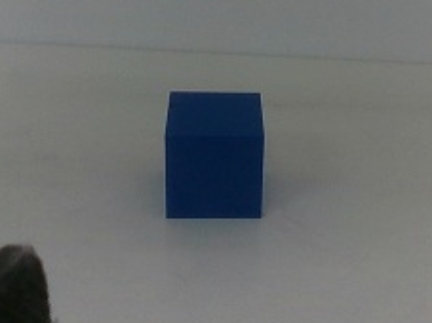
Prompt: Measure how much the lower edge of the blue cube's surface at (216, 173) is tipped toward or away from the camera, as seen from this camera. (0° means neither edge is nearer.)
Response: 36° away.

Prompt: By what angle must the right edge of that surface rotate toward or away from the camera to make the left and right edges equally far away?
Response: Turn it 1° toward the camera.

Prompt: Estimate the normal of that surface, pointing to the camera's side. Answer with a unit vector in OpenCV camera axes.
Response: x=0.01, y=0.57, z=-0.82

